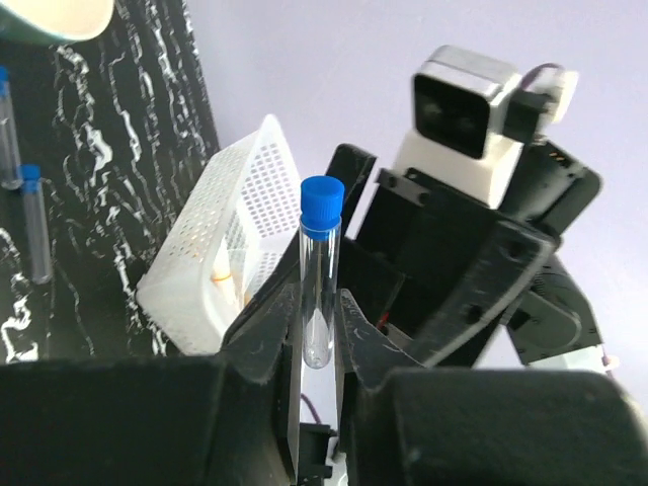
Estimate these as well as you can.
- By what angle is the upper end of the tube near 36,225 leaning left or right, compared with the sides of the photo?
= 7° left.
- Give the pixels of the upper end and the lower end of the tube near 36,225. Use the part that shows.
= 29,165 and 43,283
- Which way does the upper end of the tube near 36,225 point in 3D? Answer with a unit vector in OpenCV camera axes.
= (-0.07, -1.00, -0.06)
